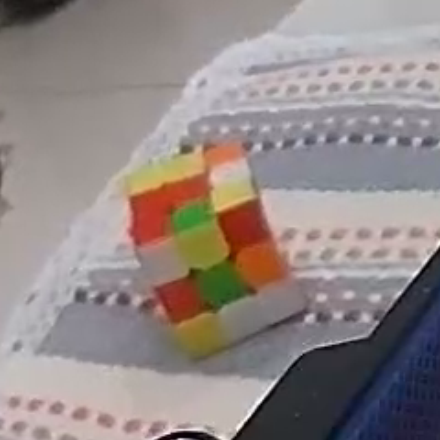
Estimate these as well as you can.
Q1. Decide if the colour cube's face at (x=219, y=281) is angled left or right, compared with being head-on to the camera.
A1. Right.

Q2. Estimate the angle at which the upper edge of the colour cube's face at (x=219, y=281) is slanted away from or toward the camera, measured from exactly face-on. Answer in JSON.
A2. {"direction": "toward", "degrees": 29}

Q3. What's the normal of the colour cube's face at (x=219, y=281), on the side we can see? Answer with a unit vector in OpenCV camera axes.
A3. [0.13, 0.44, -0.89]

